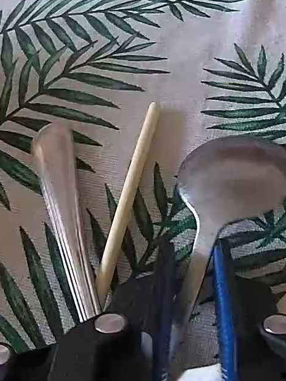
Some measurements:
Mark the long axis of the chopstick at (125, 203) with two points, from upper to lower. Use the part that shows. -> (157, 102) and (96, 304)
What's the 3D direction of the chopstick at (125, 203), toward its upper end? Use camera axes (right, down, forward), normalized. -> (0.25, -0.86, 0.44)
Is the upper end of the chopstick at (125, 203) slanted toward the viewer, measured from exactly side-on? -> No
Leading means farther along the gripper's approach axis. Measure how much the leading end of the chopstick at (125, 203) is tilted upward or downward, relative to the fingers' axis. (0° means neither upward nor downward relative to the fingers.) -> 42 degrees up
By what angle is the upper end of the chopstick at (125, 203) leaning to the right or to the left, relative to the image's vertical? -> 17 degrees right
